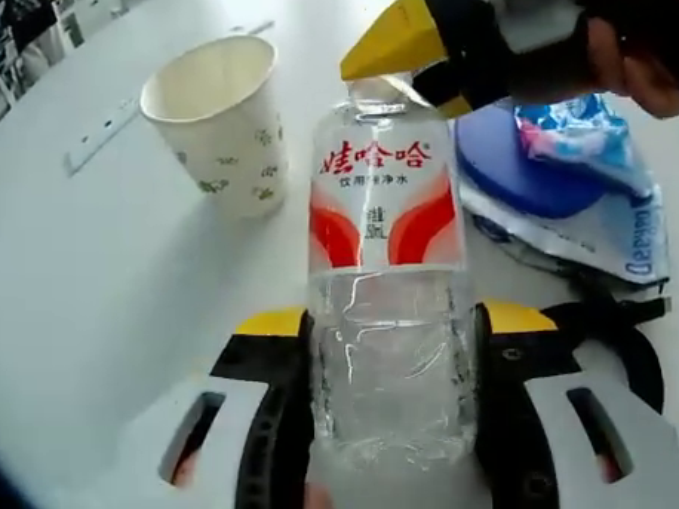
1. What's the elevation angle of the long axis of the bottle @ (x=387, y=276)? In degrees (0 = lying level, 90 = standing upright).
14 degrees
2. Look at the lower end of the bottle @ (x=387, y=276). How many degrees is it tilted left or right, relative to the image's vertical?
3 degrees right
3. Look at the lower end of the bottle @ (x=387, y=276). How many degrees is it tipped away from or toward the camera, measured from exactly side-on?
12 degrees toward
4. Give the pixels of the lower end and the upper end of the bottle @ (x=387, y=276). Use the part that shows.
(x=399, y=469) and (x=377, y=78)
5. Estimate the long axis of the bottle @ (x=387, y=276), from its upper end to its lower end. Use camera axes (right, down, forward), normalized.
(0.00, 0.98, -0.21)
